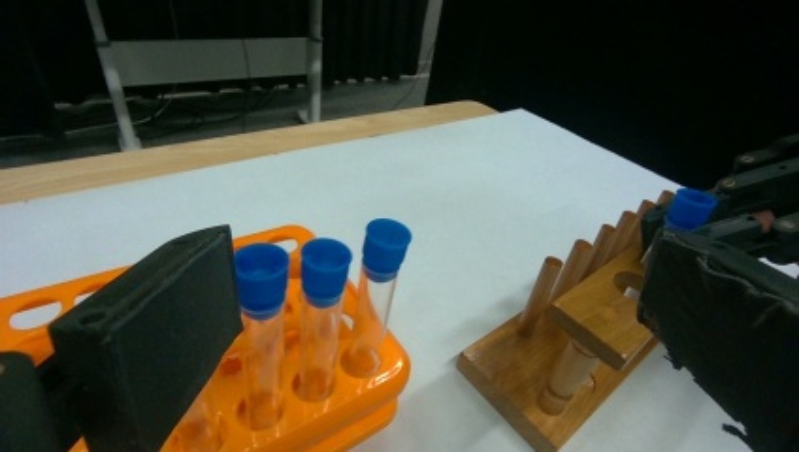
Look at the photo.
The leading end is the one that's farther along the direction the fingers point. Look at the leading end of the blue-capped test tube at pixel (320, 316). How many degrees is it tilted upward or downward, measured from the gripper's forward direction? 71 deg downward
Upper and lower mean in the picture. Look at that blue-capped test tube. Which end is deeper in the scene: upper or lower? the lower end
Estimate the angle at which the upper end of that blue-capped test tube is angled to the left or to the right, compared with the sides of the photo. 4 deg to the right
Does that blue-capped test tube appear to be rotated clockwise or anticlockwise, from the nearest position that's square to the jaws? clockwise
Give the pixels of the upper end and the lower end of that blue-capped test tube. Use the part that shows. (326, 239) and (314, 400)
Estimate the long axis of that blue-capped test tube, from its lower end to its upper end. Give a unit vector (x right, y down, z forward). x=0.16, y=-0.79, z=-0.59
